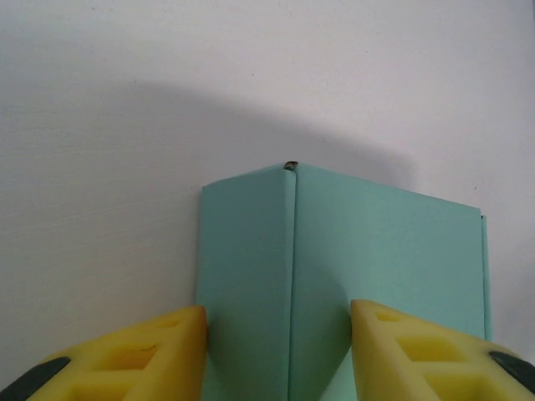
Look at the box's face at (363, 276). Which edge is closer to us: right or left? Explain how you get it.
Normal (right, down, forward): (0.58, -0.11, -0.81)
Result: Left.
